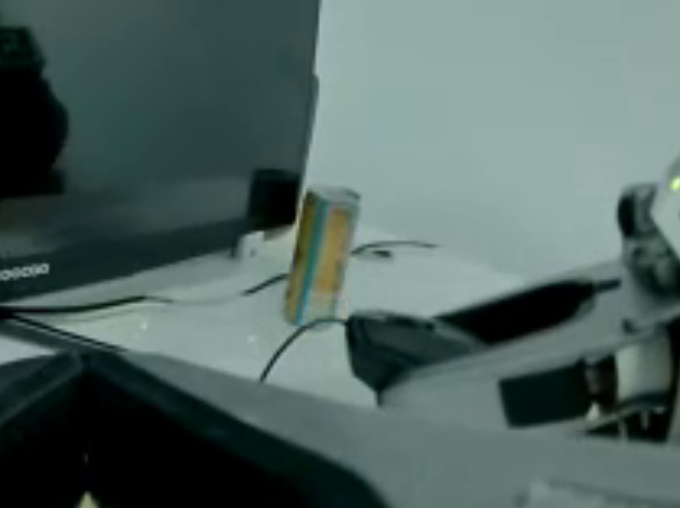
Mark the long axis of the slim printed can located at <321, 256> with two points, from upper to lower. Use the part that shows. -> <334, 187> and <305, 326>
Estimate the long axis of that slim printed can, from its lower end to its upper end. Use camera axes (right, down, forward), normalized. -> x=0.19, y=-0.92, z=-0.35
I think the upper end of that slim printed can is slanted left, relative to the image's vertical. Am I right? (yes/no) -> No.
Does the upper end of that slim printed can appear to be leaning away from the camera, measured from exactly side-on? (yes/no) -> No.
